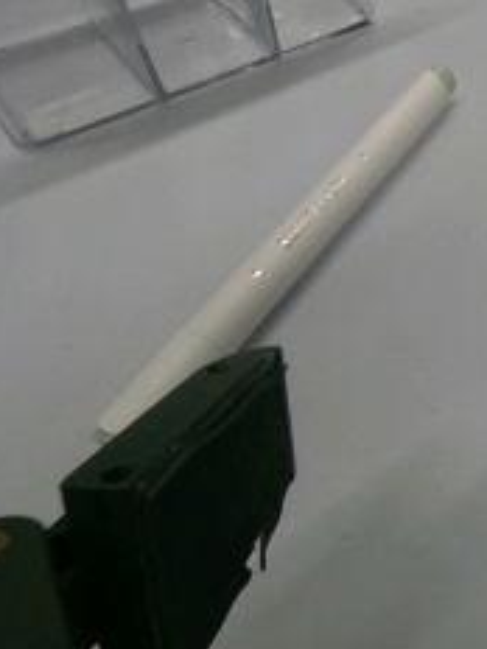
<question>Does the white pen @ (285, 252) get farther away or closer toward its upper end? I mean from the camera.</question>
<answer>Farther away</answer>
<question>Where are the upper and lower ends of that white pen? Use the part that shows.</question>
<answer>(453, 76) and (103, 445)</answer>
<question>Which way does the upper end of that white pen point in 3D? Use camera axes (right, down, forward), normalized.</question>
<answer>[0.62, -0.72, 0.30]</answer>
